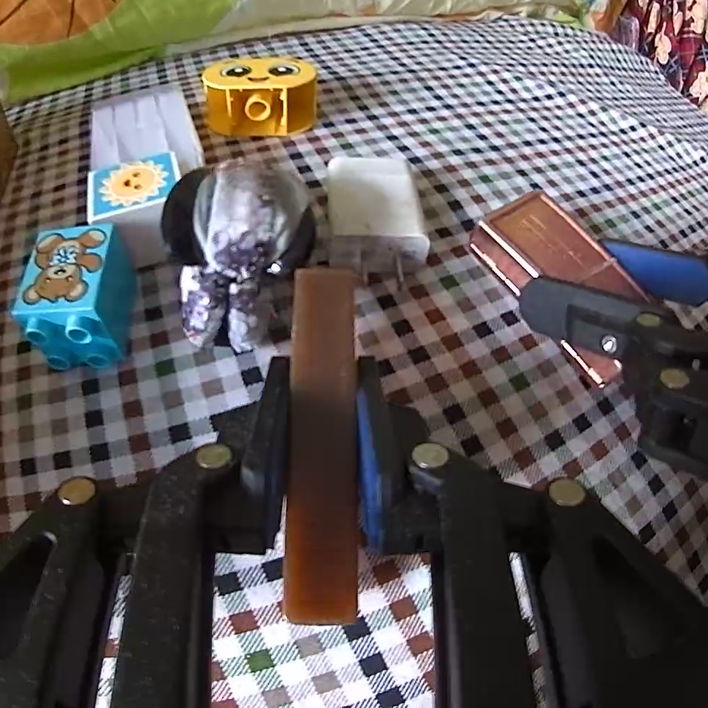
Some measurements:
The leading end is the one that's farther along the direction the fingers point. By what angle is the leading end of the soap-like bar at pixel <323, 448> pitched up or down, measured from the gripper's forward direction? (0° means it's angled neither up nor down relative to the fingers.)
44° up
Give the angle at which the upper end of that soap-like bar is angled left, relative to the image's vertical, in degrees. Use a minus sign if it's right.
-2
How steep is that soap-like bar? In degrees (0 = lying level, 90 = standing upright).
12°
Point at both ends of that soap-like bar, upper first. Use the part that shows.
<329, 268> and <317, 624>
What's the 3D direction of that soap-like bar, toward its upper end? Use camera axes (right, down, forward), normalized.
(0.00, -0.95, 0.31)
